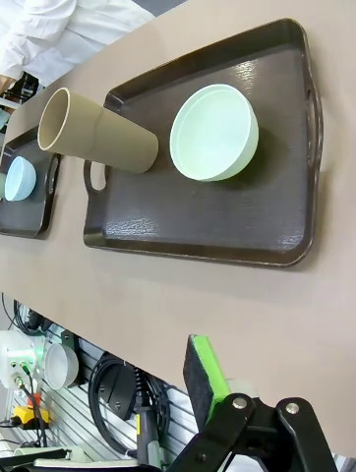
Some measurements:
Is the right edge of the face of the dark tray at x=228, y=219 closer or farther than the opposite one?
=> closer
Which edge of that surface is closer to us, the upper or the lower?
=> lower
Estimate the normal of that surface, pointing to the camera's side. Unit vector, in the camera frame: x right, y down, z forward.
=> [-0.67, -0.16, -0.73]
